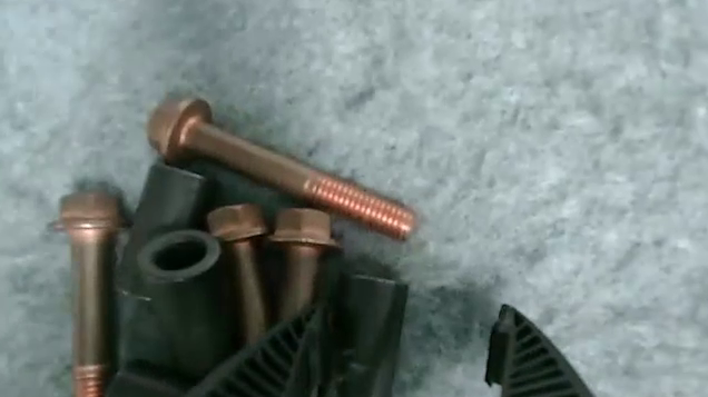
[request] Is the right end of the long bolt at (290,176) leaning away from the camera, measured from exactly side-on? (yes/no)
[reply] no
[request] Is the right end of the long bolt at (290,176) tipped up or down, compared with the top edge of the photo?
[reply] down
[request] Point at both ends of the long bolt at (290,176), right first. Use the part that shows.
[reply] (415,227) and (149,117)
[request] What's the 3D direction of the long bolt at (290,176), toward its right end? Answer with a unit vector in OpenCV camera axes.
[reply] [0.91, 0.38, -0.17]
